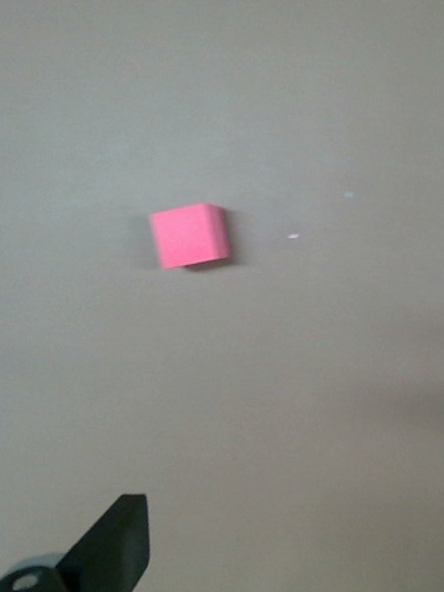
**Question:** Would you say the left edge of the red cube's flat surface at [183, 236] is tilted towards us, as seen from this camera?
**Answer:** No

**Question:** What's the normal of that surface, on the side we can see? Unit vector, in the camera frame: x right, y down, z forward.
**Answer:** x=-0.22, y=0.08, z=-0.97

